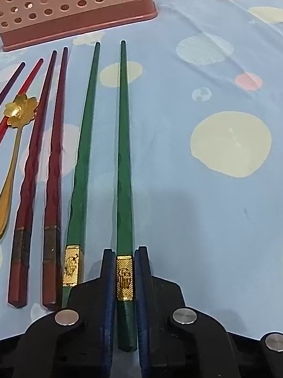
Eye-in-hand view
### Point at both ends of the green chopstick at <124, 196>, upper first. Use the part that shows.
<122, 40> and <126, 351>

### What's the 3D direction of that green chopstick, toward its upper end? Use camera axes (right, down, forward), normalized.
[-0.05, -0.79, 0.62]

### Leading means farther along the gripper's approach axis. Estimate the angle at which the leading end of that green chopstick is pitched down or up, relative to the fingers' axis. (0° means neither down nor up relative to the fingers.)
36 degrees up

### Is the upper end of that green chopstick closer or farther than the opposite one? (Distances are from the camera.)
farther

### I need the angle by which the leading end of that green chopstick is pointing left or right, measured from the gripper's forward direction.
1 degree left

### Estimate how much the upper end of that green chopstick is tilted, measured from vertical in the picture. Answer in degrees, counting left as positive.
1

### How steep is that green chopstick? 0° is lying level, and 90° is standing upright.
2 degrees

